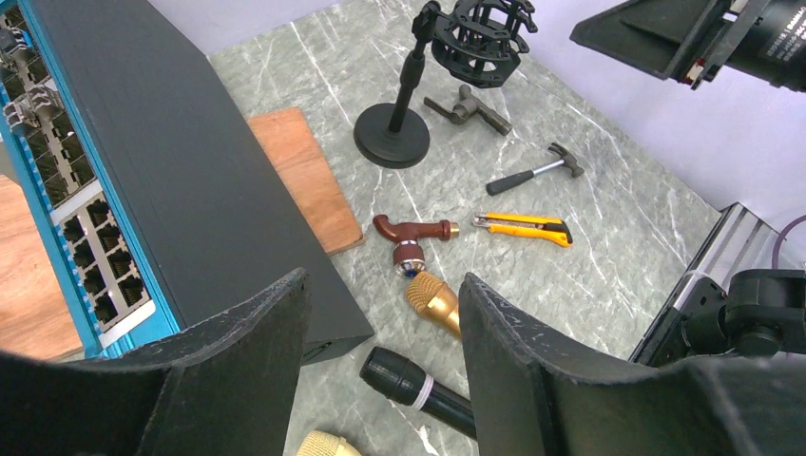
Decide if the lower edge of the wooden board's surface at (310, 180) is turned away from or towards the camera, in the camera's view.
towards the camera
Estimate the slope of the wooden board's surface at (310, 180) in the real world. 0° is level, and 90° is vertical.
1 degree
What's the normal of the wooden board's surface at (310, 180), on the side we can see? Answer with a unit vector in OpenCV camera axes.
x=0.23, y=-0.45, z=-0.86
